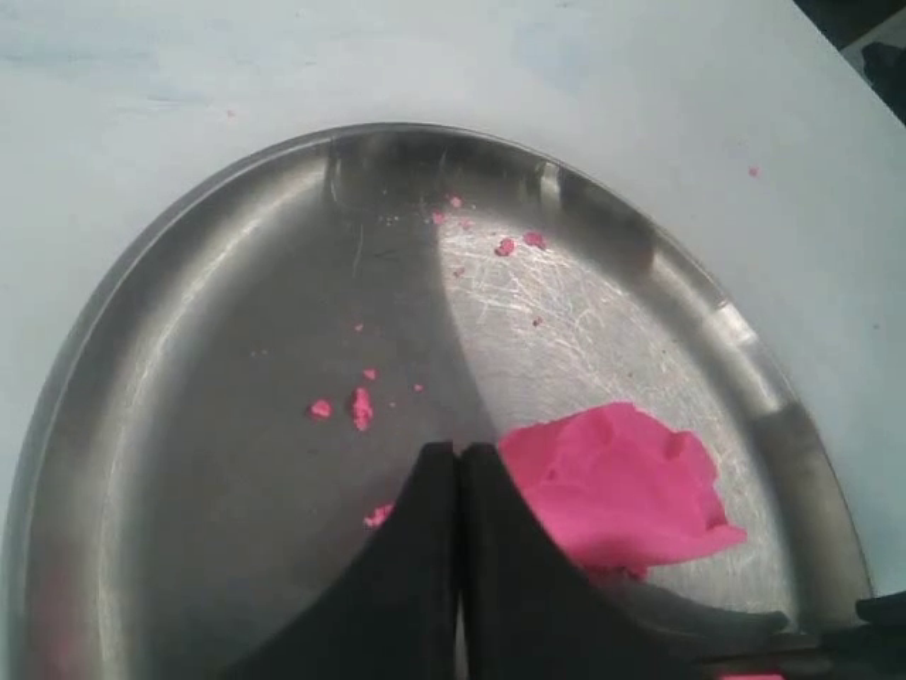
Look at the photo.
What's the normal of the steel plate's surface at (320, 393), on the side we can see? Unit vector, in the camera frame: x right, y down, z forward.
x=0.49, y=-0.39, z=-0.78
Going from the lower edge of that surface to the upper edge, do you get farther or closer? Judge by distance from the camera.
farther
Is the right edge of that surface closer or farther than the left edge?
farther
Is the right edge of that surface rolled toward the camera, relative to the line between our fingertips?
no
